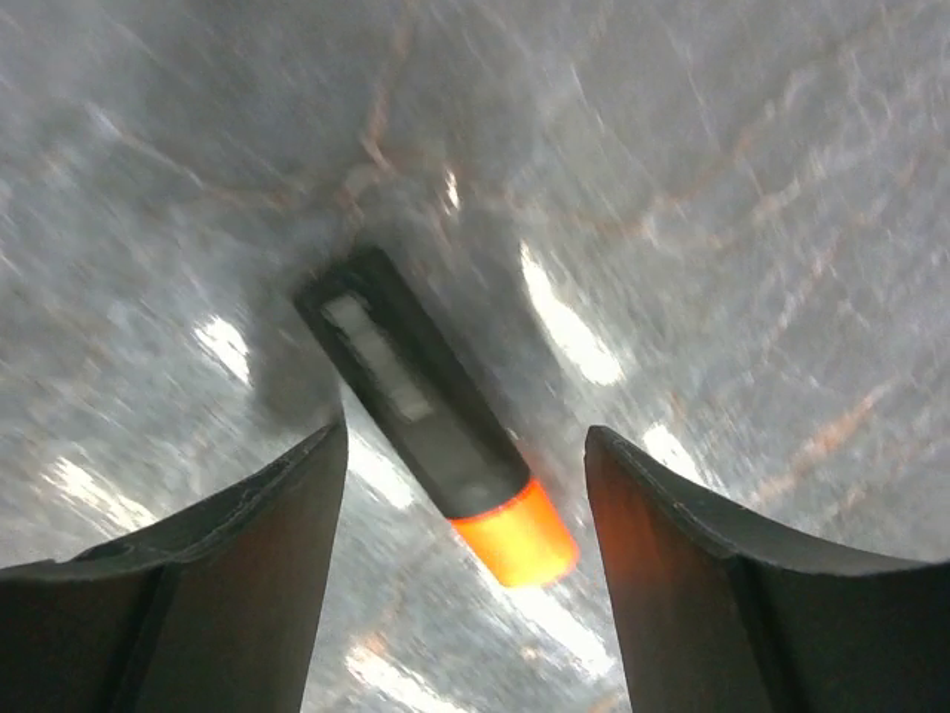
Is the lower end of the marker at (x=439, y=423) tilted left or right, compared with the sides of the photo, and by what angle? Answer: 34 degrees right
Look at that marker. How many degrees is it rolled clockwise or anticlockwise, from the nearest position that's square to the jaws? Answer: 33 degrees anticlockwise
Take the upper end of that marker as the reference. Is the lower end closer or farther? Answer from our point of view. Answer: farther
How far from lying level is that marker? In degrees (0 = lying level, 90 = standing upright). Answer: 8 degrees
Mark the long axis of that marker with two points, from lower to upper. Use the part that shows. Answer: (x=549, y=585) and (x=333, y=266)
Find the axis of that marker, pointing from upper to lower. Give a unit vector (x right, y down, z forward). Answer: x=0.50, y=0.80, z=0.33
